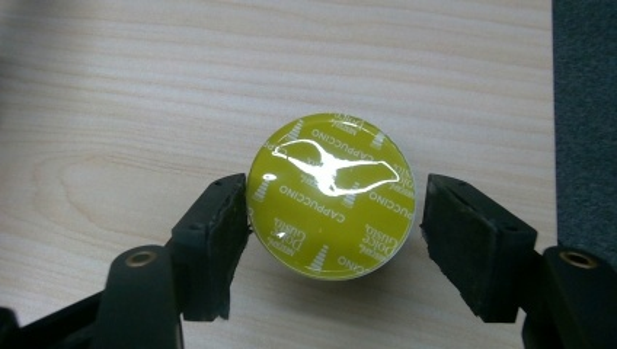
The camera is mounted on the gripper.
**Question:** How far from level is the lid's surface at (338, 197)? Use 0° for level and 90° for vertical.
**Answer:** 4 degrees

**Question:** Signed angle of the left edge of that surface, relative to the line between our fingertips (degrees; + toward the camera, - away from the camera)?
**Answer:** -4

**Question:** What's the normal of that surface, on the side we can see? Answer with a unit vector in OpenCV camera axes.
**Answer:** [-0.06, -0.20, -0.98]

